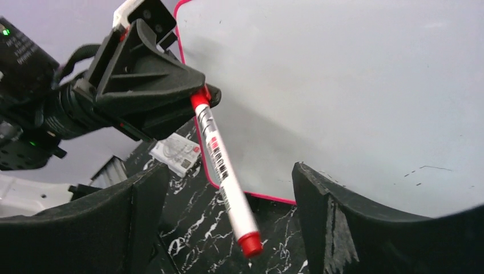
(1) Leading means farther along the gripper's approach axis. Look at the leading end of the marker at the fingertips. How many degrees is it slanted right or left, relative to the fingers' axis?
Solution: Left by 19°
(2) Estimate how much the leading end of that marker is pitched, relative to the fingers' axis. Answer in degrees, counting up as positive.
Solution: -3
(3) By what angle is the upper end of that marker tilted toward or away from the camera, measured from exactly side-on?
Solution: Away from the camera by 40°
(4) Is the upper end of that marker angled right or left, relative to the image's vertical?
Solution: Left
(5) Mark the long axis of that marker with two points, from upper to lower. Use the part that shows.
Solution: (x=194, y=89) and (x=255, y=255)
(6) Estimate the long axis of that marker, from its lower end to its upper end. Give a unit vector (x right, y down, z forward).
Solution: [-0.33, -0.69, 0.65]
